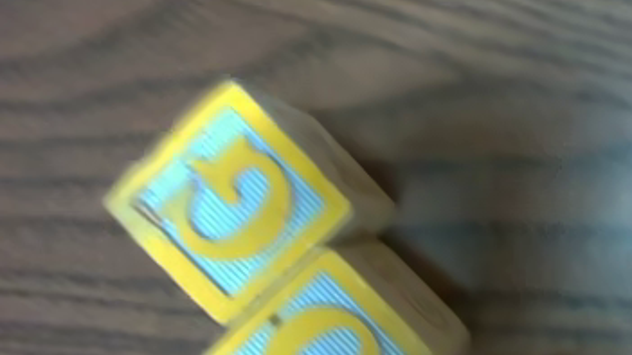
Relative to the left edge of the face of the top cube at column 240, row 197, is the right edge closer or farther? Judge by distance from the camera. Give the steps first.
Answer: Normal (right, down, forward): [-0.38, -0.07, -0.92]
Result: Closer
